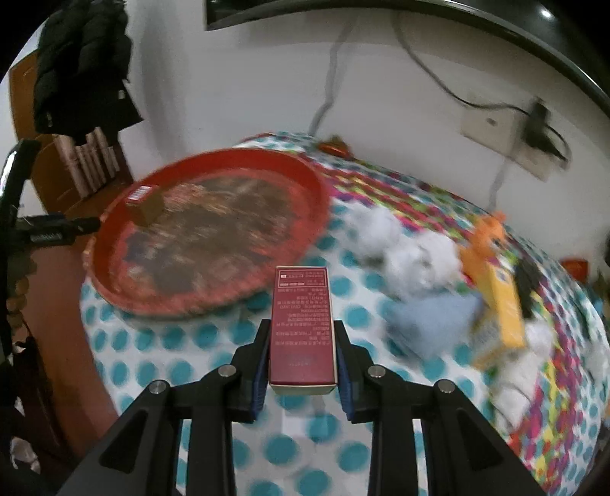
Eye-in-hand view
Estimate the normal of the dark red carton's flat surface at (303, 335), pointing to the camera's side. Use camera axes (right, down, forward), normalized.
[-0.06, -0.69, -0.73]
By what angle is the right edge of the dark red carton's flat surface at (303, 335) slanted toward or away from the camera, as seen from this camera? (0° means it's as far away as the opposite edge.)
Toward the camera by 4°.
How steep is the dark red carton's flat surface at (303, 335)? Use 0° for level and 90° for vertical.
4°.
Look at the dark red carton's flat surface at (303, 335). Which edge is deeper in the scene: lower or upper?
The upper edge.
